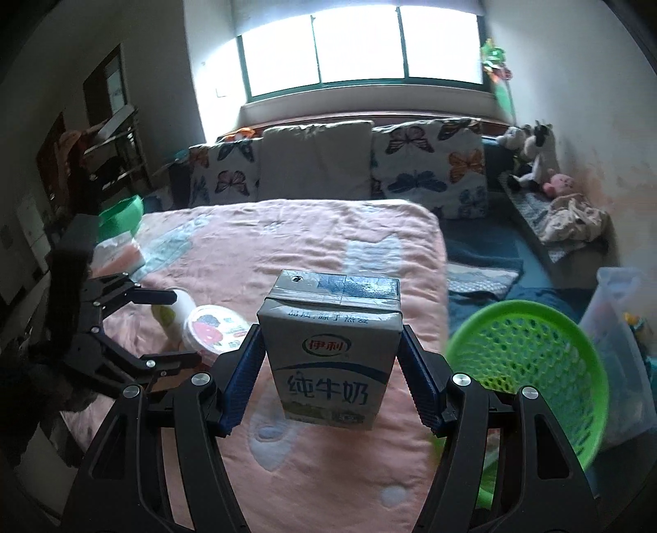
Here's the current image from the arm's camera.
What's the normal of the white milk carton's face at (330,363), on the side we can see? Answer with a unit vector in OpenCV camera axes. [-0.14, 0.44, -0.89]
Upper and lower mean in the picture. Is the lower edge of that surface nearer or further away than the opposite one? Further away
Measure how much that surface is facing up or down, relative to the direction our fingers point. 11 deg down
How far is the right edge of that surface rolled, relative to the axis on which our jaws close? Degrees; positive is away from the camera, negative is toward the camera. -8
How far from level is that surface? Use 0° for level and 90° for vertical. 77 deg
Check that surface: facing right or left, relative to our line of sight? Left
